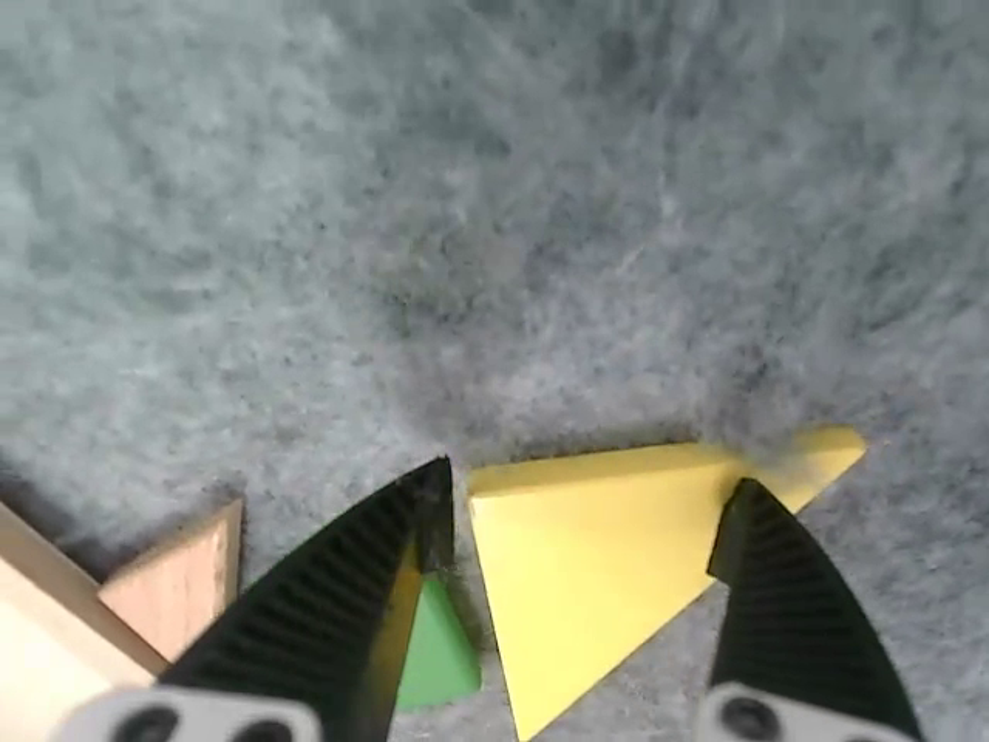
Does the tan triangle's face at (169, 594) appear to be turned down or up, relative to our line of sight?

Down.

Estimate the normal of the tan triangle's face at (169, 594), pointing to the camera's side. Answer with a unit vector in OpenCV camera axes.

[-0.06, 0.46, -0.88]

